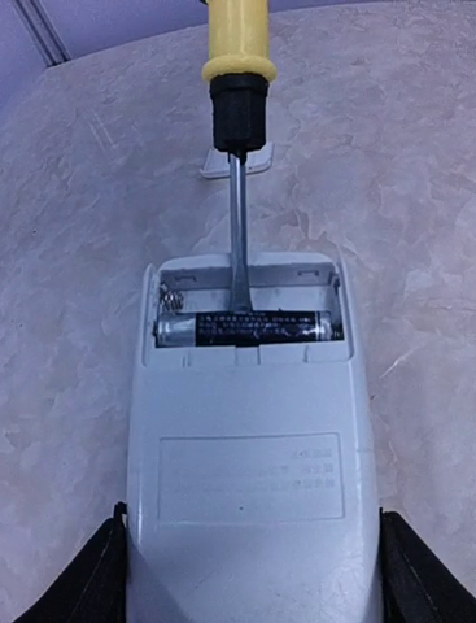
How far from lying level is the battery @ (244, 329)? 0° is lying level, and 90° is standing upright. 18 deg.
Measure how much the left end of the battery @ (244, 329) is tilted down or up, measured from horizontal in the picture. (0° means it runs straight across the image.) 2 deg down.
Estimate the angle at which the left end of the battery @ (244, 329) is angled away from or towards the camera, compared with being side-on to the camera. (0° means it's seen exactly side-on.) 3 deg towards the camera.
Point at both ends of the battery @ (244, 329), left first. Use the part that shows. (155, 331) and (333, 326)
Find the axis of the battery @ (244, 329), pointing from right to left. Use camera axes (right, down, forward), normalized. x=-1.00, y=0.03, z=-0.04
